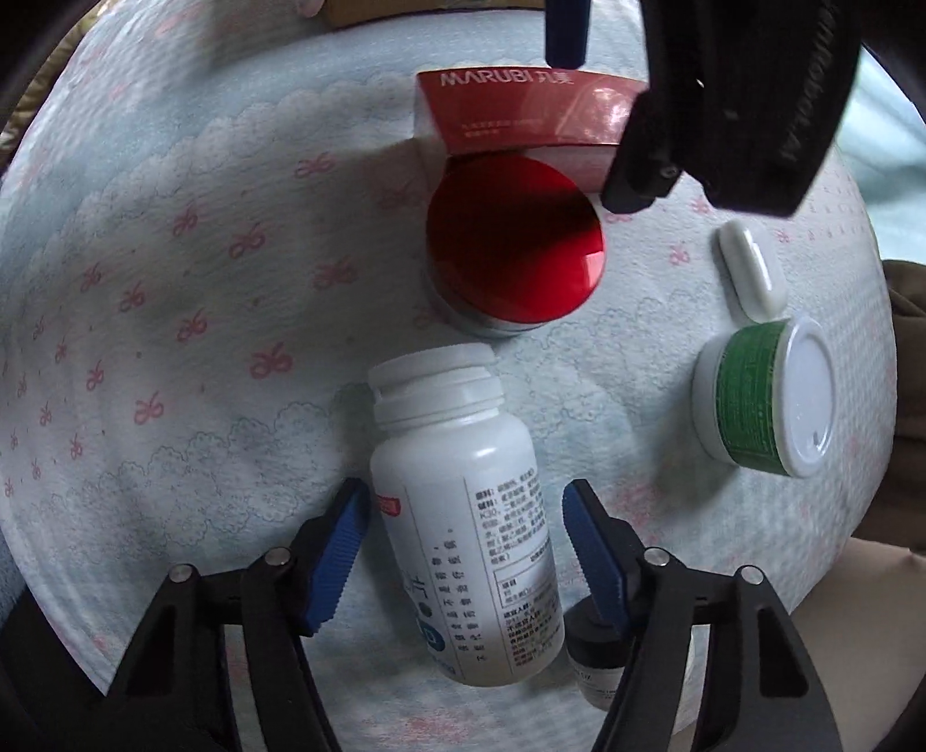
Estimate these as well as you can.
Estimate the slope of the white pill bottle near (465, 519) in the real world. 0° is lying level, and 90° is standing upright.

5 degrees

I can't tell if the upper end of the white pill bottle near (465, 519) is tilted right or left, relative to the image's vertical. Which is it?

left

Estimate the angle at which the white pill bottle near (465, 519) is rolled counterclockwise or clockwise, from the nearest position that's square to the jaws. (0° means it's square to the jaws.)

counterclockwise by 14 degrees

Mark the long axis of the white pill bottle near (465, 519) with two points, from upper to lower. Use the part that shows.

(426, 350) and (508, 684)

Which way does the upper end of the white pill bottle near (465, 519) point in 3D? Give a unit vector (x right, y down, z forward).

[-0.22, -0.97, 0.09]

